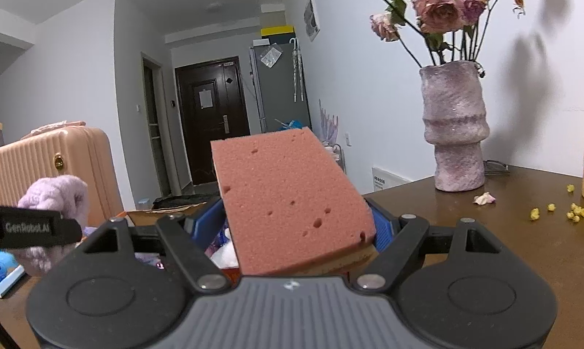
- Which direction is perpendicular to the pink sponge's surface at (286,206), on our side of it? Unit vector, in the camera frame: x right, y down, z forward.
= x=0.04, y=-0.74, z=-0.67
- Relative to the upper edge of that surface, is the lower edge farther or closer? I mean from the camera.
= Closer.
